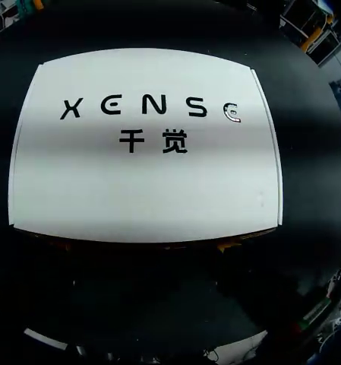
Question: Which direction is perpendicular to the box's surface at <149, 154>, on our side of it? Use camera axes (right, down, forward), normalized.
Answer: [0.19, -0.10, -0.98]

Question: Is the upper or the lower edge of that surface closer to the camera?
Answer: Lower

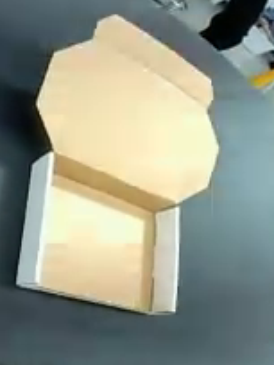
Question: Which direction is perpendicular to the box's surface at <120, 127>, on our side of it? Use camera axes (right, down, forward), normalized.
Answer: [0.58, 0.17, -0.80]

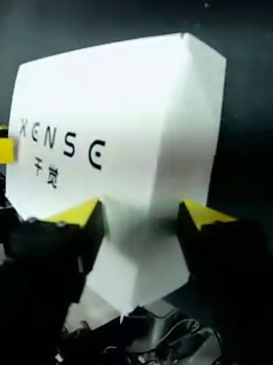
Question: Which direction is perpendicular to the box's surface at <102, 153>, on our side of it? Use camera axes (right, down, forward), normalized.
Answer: [-0.67, 0.12, -0.73]

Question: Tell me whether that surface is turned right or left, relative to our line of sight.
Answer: Left

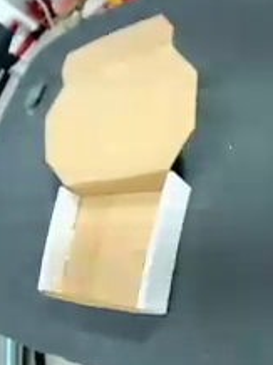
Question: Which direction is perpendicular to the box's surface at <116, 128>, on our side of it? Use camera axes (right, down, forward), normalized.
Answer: [-0.66, 0.08, -0.74]

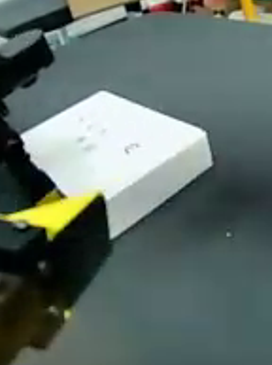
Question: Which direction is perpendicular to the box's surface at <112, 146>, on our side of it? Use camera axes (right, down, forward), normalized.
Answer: [-0.29, -0.75, -0.59]

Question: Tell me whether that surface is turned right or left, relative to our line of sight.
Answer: Left

